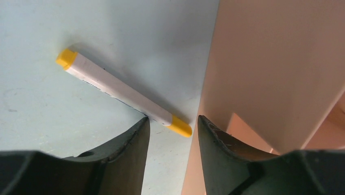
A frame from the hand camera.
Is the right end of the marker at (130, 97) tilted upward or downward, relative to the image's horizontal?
Downward
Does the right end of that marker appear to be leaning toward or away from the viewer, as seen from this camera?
Away from the viewer
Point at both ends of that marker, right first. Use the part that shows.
(191, 134) and (60, 53)
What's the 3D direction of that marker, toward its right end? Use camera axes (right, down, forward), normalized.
(0.63, 0.48, 0.61)
